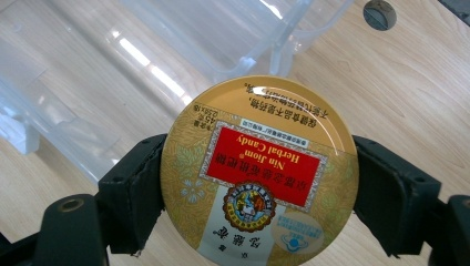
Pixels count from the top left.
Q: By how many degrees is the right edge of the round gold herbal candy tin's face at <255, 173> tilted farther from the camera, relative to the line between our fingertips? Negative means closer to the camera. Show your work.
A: Normal (right, down, forward): x=-0.01, y=0.03, z=-1.00
Line between the fingertips: x=1.00, y=0.01, z=0.01
Result: -1
